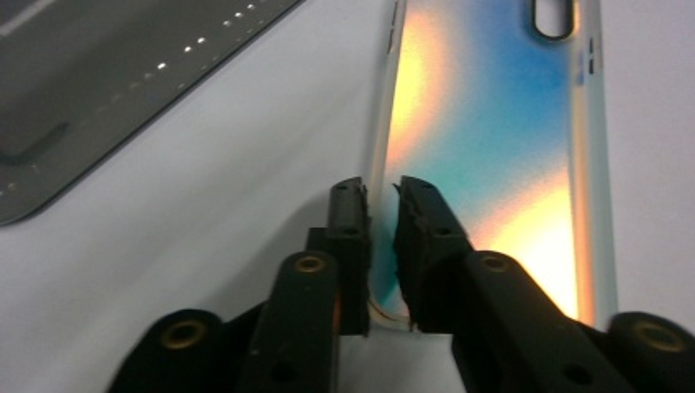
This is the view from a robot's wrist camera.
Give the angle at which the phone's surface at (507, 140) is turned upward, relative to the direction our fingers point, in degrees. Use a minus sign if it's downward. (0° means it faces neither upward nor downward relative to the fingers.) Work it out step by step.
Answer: Normal (right, down, forward): (0.02, -0.31, -0.95)
Fingers: (0.00, -0.30, 0.95)
Result: 36
